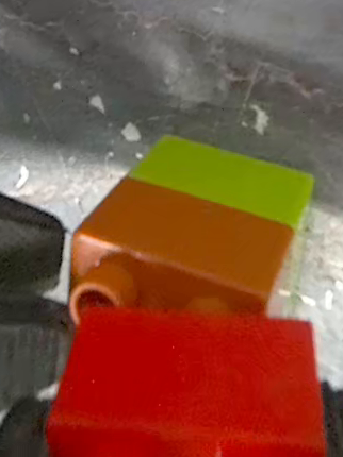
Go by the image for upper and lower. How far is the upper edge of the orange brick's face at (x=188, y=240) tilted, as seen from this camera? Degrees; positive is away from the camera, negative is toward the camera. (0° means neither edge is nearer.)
51
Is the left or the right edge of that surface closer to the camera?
Left
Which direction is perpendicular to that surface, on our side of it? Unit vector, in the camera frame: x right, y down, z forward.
(0.09, -0.78, -0.62)
